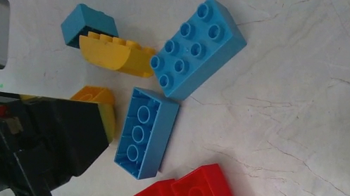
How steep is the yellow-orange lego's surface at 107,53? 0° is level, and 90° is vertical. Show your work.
Normal (right, down, forward): (-0.65, -0.07, -0.75)
Up: (-0.66, -0.10, -0.75)
Result: 2 degrees
